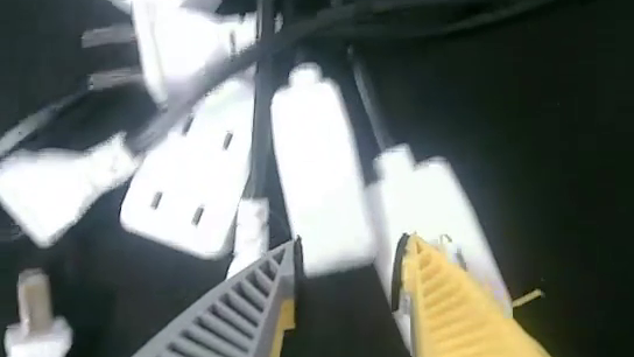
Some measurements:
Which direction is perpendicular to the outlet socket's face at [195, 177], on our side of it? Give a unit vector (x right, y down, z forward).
(-0.10, -0.16, -0.98)

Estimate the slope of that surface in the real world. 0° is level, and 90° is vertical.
3 deg

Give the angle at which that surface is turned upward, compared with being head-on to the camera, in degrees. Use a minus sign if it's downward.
9

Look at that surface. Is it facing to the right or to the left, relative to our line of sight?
to the left

